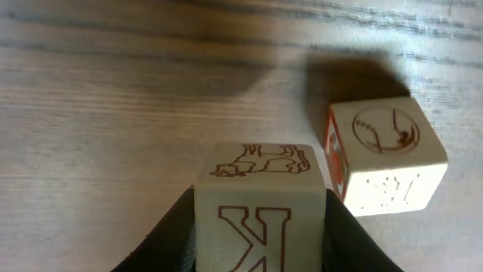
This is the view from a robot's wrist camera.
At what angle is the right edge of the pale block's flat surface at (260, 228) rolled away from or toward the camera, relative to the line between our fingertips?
1 deg toward the camera.
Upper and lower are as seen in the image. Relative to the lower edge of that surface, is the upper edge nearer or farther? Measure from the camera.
Nearer.
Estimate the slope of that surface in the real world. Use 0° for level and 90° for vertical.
28 deg.
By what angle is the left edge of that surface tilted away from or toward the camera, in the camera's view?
1 deg away from the camera.
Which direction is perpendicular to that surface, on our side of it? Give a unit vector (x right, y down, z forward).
[-0.06, 0.40, -0.92]
